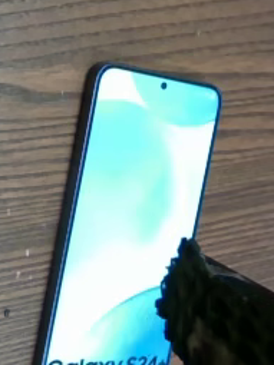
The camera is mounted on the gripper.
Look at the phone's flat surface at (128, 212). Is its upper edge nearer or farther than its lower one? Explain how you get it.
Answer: Normal (right, down, forward): (0.61, 0.24, -0.75)
Result: Nearer
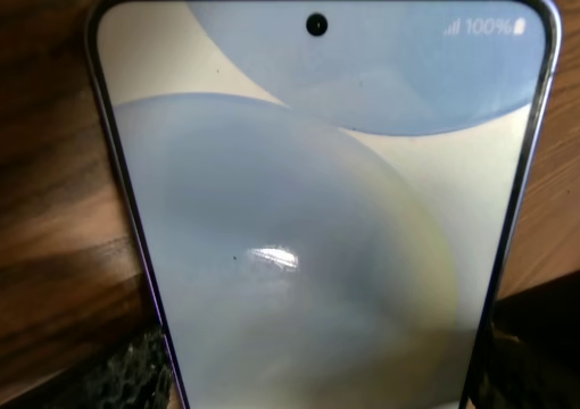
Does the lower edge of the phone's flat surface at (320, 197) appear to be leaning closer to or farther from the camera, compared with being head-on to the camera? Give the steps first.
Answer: Normal (right, down, forward): (-0.10, 0.41, -0.91)
Result: Farther
